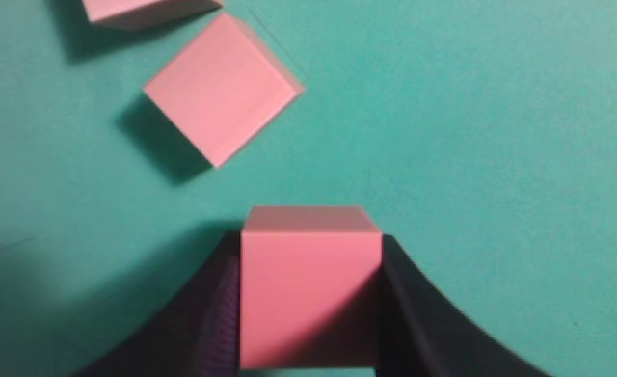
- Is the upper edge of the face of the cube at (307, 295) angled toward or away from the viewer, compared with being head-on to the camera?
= Toward
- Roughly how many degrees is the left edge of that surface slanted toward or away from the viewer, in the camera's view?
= 1° toward
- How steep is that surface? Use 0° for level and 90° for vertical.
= 4°
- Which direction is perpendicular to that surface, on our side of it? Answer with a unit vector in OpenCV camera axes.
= x=0.01, y=0.21, z=-0.98
